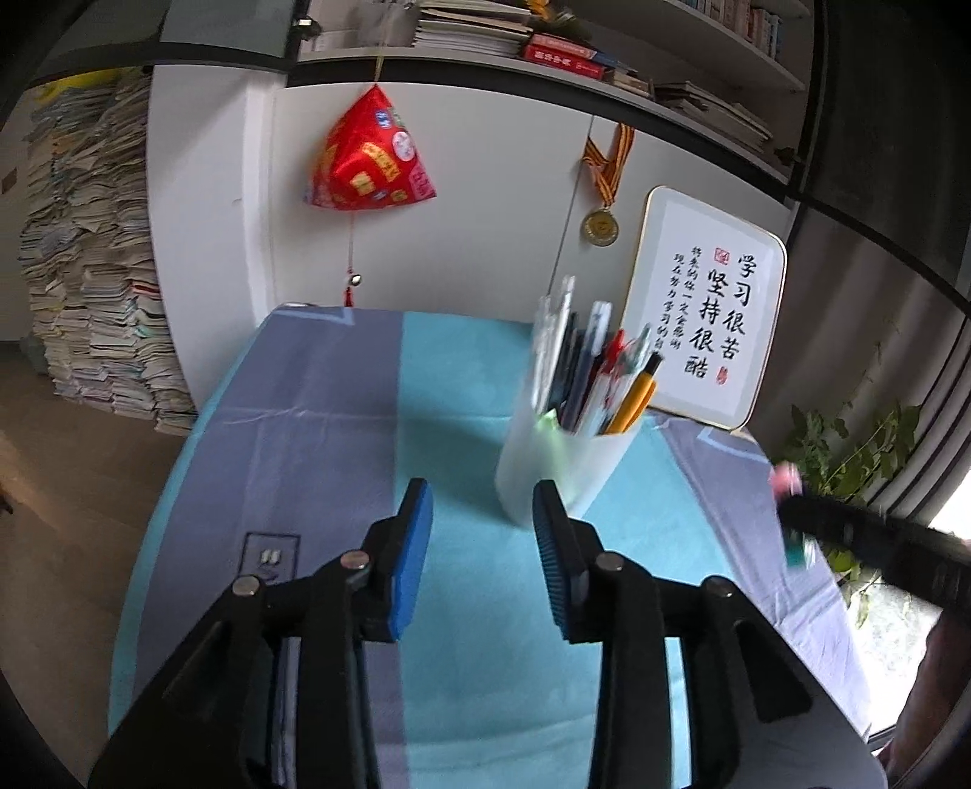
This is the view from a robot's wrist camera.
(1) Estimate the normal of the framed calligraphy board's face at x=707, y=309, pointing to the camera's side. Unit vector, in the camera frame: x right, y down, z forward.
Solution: (-0.12, 0.20, -0.97)
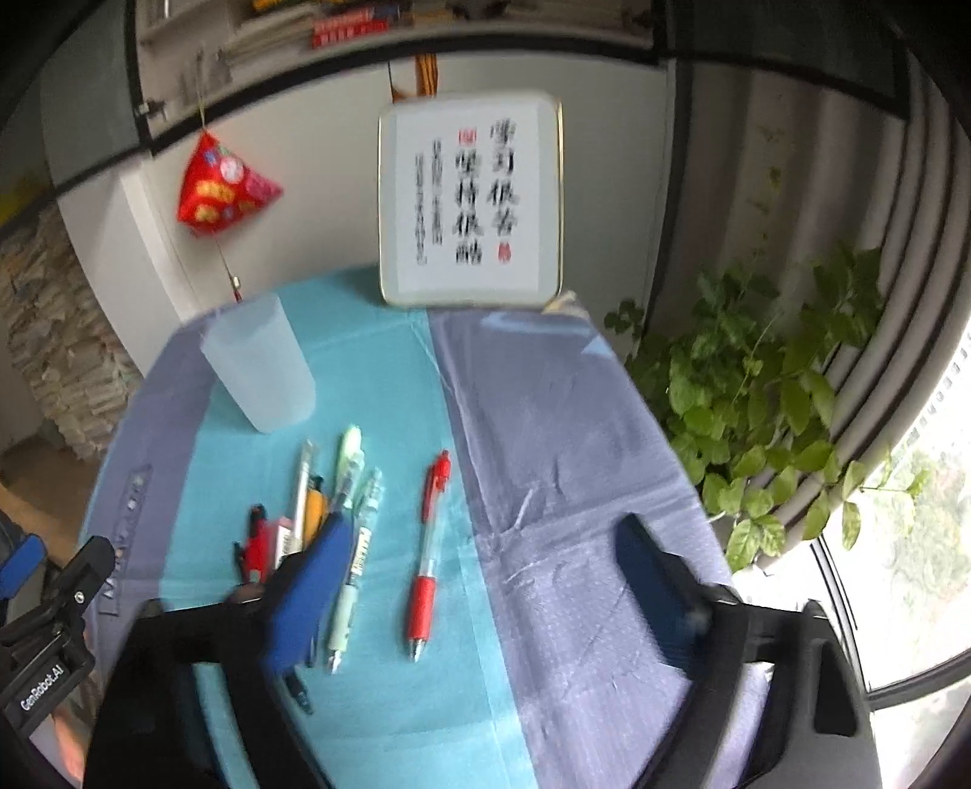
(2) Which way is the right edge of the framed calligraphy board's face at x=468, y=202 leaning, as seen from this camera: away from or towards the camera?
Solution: towards
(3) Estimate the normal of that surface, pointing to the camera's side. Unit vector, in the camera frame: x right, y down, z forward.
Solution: (-0.15, 0.35, -0.93)
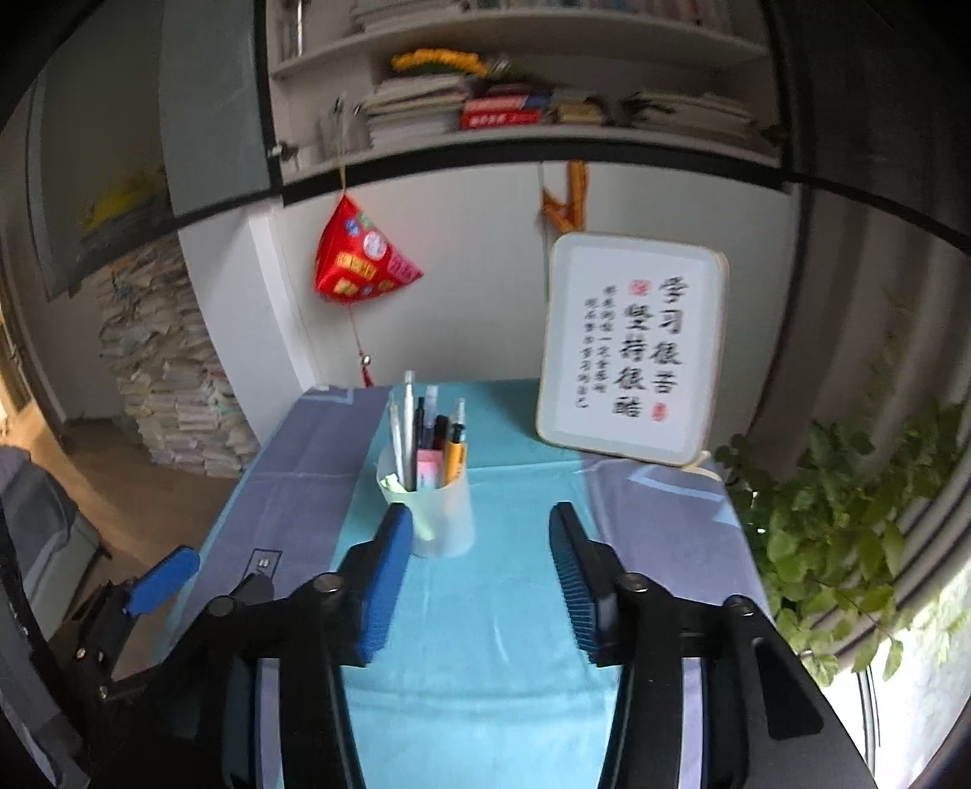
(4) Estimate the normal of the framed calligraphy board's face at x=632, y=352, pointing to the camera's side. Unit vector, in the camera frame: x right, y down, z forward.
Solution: (-0.38, 0.14, -0.91)
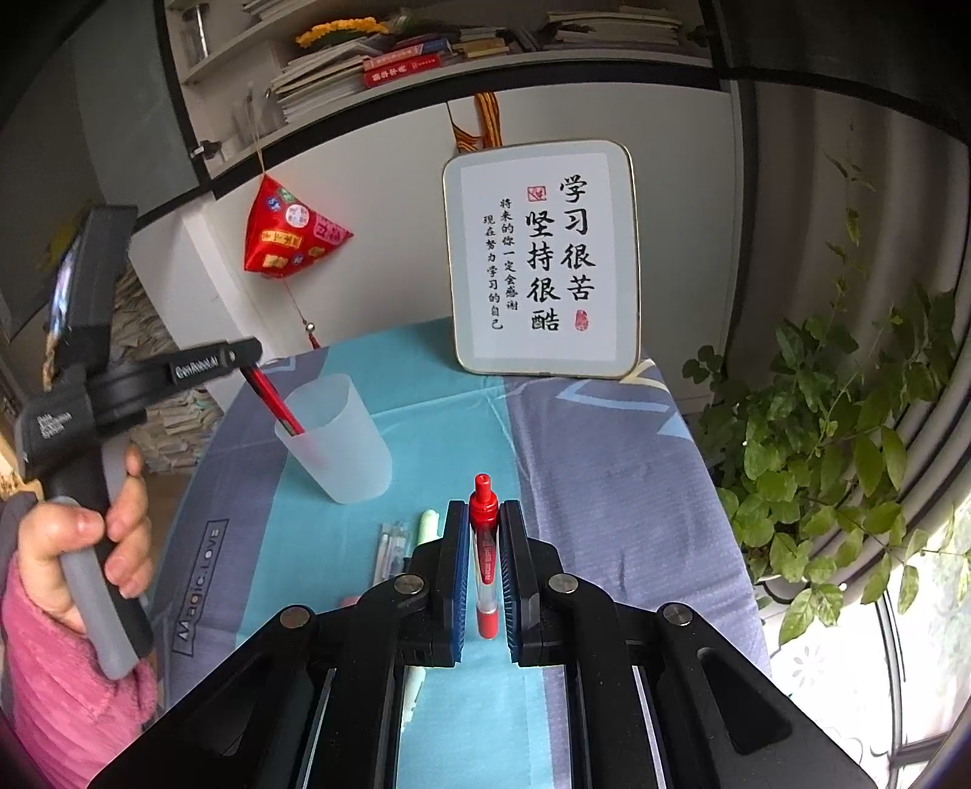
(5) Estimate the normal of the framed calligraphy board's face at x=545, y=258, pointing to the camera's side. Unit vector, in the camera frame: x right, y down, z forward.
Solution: (-0.34, 0.30, -0.89)
